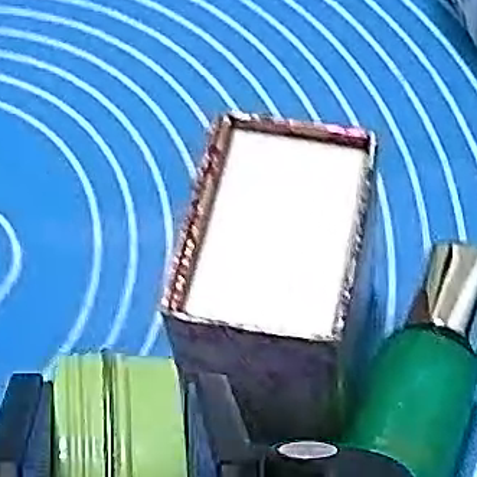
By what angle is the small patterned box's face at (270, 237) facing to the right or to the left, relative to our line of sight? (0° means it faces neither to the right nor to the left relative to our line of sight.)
Left by 2°.

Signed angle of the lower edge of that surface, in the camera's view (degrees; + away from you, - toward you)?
-36

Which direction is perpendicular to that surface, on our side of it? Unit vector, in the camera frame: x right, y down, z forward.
(-0.05, -0.58, -0.81)

